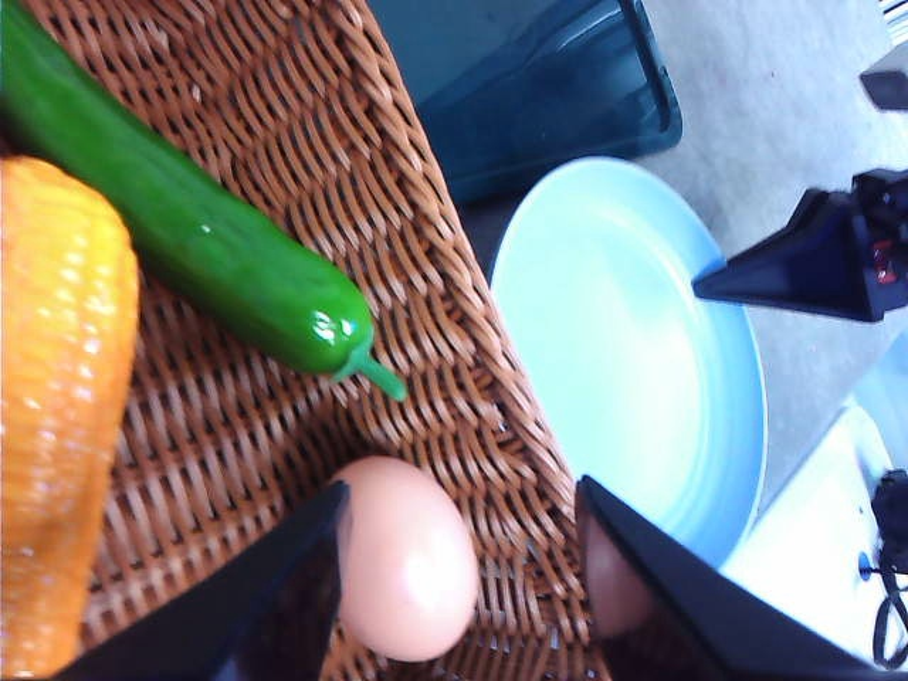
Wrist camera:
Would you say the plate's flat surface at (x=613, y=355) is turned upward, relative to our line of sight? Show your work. Normal (right, down, forward): x=0.59, y=-0.19, z=-0.79
Result: Yep
